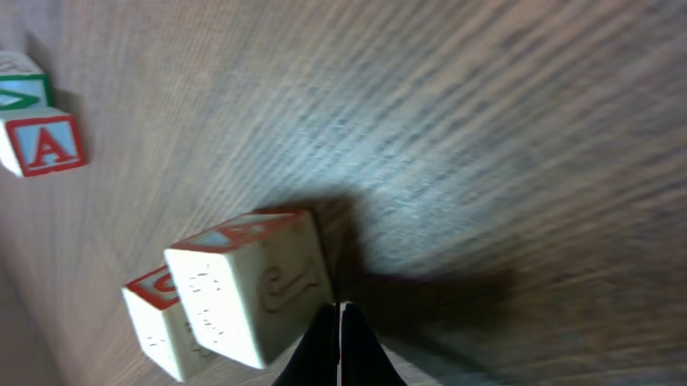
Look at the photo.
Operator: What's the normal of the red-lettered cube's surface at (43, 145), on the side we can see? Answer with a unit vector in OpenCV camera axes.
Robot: x=0.79, y=0.29, z=-0.54
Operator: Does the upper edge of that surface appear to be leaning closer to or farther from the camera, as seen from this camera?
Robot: closer to the camera
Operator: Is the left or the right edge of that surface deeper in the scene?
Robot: the right edge
